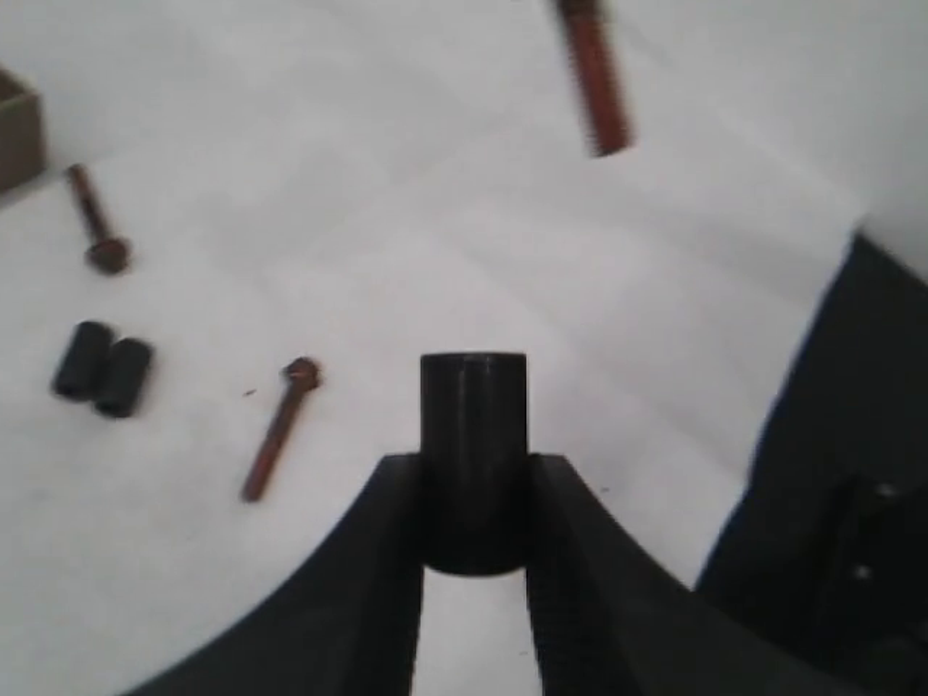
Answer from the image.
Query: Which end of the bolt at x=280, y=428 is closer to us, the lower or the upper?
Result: lower
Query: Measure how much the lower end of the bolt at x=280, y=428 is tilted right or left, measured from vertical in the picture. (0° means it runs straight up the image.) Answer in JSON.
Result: {"direction": "left", "degrees": 24}
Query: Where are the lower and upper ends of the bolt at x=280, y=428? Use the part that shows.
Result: x=248, y=501 and x=311, y=359
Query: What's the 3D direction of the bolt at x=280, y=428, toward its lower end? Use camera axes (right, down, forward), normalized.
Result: (-0.21, 0.77, -0.60)
